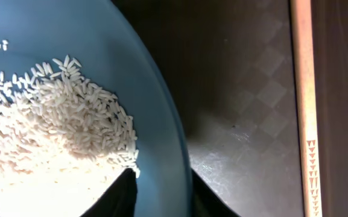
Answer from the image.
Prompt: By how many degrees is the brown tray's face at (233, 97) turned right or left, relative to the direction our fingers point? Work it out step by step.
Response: Normal (right, down, forward): (0.02, 0.19, -0.98)
Fingers: (-0.08, -0.44, 0.90)
Result: left by 4 degrees

